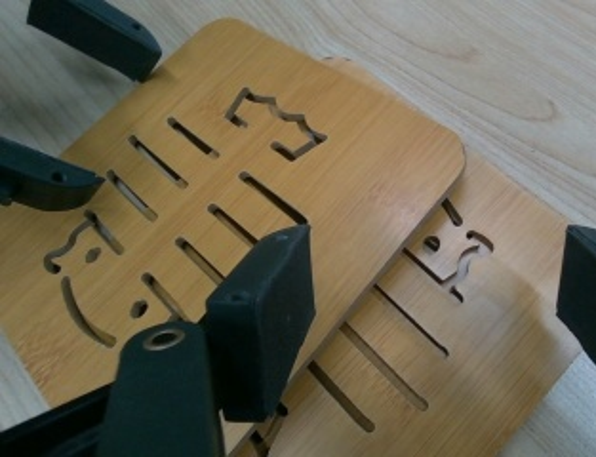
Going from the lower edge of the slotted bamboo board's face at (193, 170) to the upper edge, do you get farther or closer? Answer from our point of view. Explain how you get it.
Normal (right, down, forward): [-0.34, -0.35, -0.87]
Result: farther

